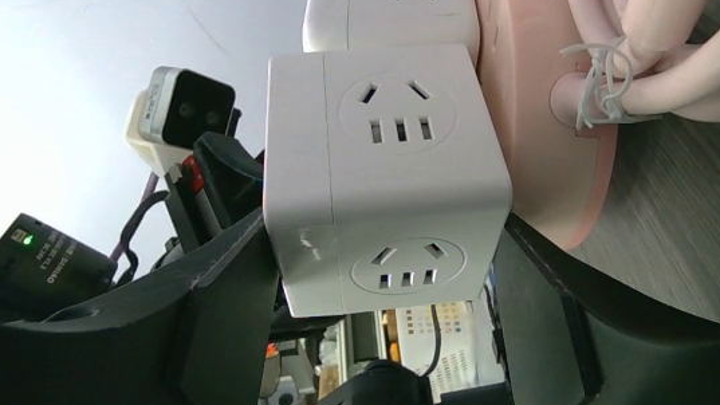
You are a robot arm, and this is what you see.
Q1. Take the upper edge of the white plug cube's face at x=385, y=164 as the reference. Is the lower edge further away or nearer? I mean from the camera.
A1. Nearer.

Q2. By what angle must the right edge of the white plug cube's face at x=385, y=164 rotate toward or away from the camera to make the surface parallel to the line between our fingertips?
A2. Turn it toward the camera by 1 degree.

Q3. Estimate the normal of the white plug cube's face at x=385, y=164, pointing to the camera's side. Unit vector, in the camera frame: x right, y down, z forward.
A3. x=-0.04, y=-0.53, z=-0.85

